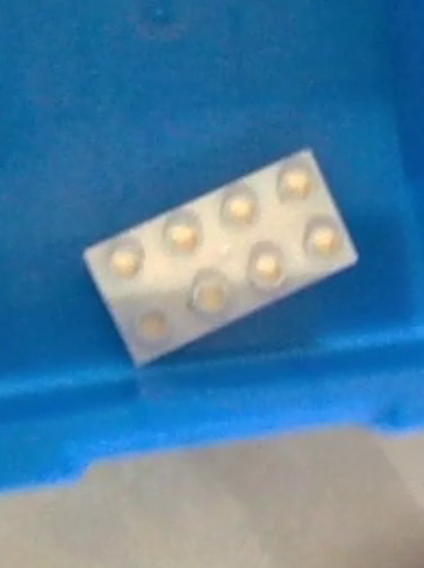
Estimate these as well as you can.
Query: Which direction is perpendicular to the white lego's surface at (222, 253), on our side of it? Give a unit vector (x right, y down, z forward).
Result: [0.10, -0.04, -0.99]
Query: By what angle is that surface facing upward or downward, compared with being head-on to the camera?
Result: 4 degrees up
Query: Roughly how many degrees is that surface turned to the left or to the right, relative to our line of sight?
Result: 6 degrees right
